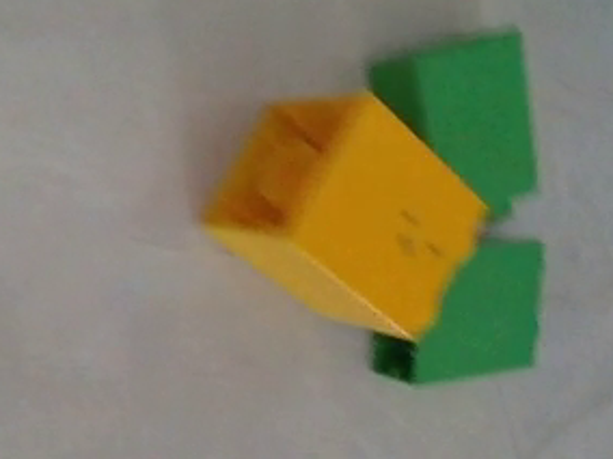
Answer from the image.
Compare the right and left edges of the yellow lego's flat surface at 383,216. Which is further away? The right edge
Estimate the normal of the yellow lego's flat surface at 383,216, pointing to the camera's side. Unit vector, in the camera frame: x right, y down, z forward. [0.60, 0.08, -0.80]
